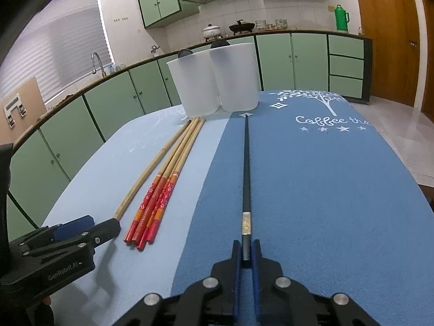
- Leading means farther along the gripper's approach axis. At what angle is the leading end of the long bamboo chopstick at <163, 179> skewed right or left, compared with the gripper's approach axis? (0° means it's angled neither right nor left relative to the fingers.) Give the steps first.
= Ends: upper <199, 118>; lower <135, 243>
Axis, lower to upper (right, down, forward): (0.17, -0.60, 0.78)
Fingers: (0.15, -0.06, 0.99)
Result: 4° right
